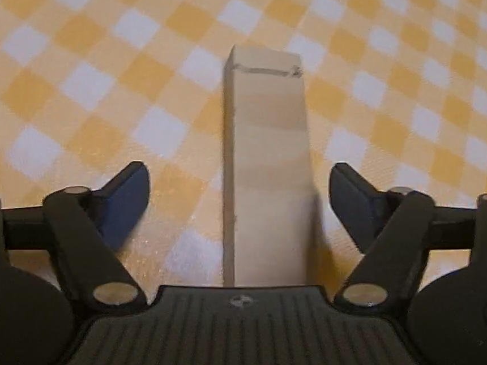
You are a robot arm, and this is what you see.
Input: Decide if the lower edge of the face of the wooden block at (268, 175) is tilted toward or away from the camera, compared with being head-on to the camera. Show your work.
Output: Normal (right, down, forward): x=0.21, y=-0.31, z=-0.93
Result: Toward.
